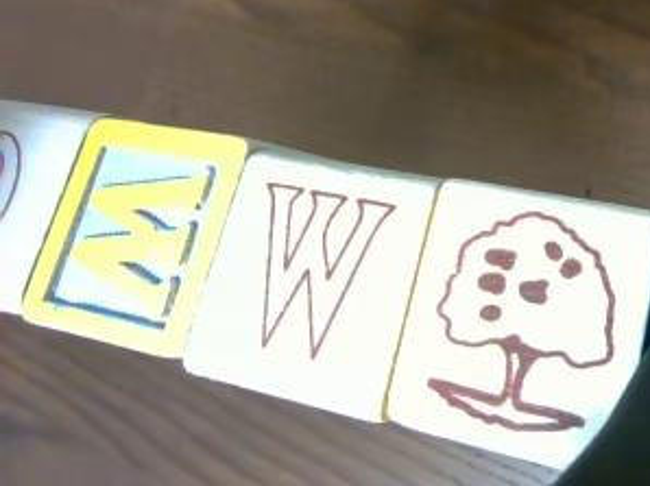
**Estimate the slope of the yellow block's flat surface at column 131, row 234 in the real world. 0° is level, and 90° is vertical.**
2°

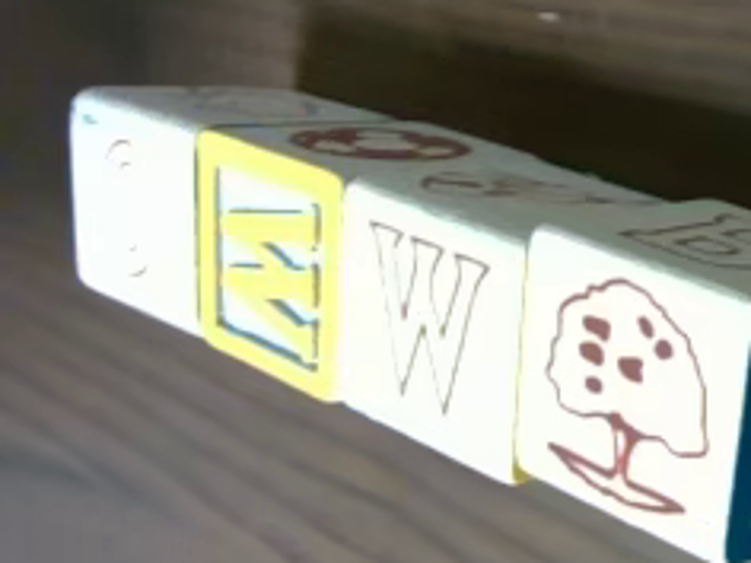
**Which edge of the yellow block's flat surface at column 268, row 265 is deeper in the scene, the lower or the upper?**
the lower edge

